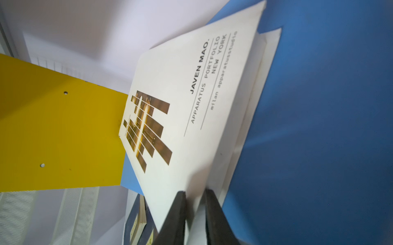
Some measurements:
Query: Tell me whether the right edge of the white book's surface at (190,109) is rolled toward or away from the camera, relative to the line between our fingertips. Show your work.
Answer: Normal (right, down, forward): (-0.75, -0.21, -0.63)
Line between the fingertips: (1.00, 0.00, 0.03)
Result: Toward.
